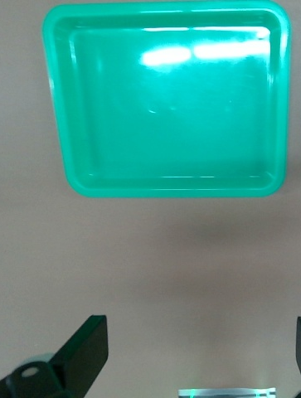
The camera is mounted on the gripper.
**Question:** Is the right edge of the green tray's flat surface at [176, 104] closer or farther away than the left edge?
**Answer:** closer

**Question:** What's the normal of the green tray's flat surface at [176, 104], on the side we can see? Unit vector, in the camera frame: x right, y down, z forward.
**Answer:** [-0.24, 0.29, -0.92]

